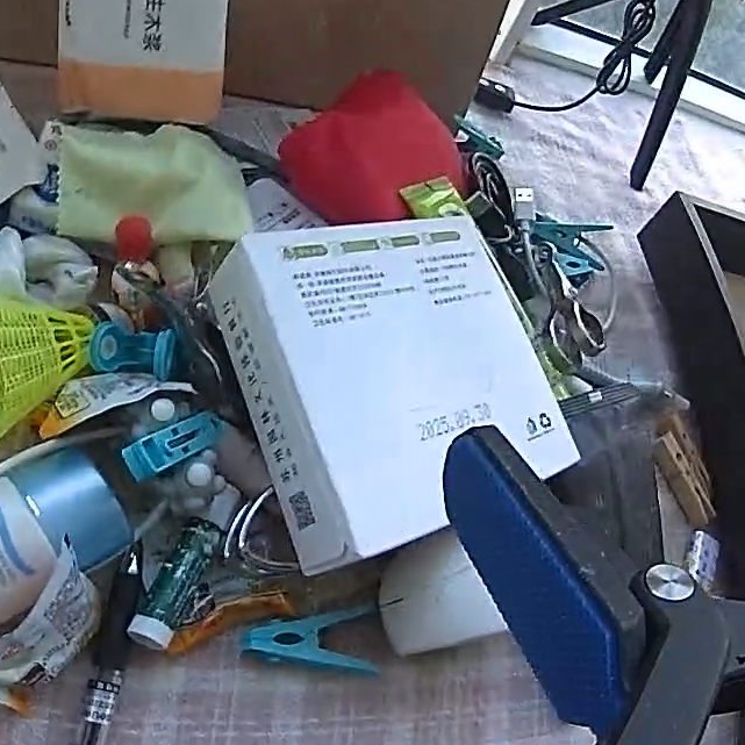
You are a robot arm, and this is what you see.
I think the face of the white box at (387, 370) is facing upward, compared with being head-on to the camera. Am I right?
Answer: yes
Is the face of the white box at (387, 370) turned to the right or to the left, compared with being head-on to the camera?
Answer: right
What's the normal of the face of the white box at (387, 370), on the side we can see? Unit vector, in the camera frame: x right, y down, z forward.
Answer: [0.51, -0.41, -0.76]
